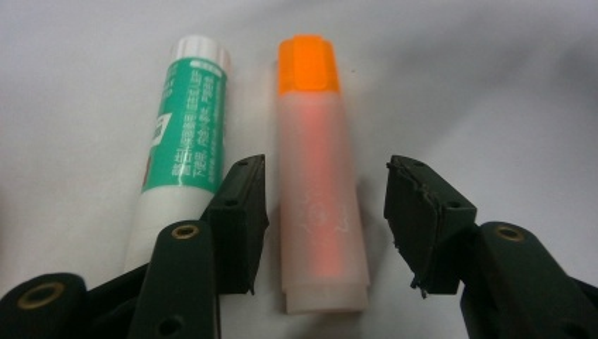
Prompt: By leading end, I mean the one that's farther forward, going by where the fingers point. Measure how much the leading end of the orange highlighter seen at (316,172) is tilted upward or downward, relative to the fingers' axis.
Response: Up by 42°

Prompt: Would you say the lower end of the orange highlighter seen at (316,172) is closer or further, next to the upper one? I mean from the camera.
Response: Closer

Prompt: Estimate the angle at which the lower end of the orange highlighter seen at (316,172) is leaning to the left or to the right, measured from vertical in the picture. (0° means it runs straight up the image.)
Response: Right by 4°

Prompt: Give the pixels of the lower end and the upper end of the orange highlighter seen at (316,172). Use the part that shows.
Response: (326,312) and (307,34)

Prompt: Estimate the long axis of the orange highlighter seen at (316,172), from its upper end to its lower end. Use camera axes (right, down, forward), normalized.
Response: [0.03, 0.86, -0.50]

